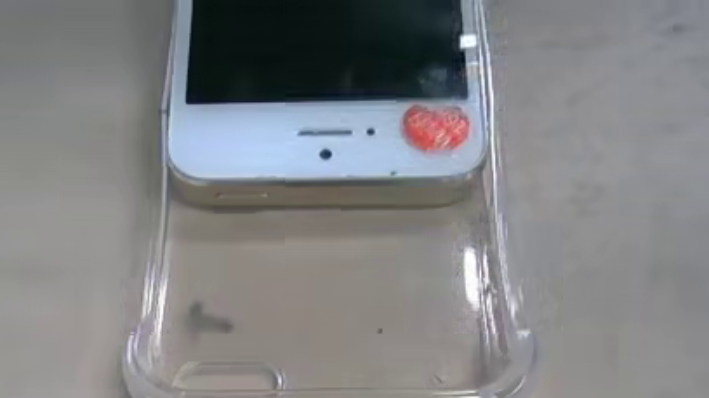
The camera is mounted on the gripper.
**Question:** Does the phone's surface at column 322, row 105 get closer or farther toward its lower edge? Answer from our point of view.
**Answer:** closer

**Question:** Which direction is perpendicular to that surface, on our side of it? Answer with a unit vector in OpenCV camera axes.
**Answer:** x=0.04, y=-0.59, z=-0.81

